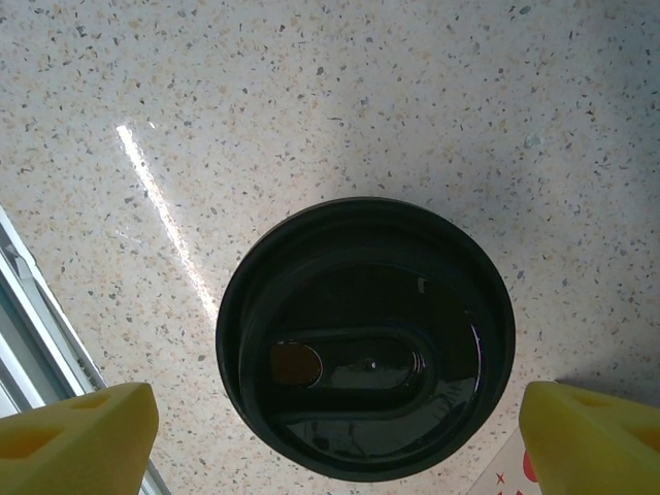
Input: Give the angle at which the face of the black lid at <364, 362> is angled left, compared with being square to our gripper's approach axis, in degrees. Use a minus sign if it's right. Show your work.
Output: Normal (right, down, forward): x=-0.07, y=0.22, z=-0.97
Fingers: x=0.01, y=-0.43, z=0.90
Result: 3
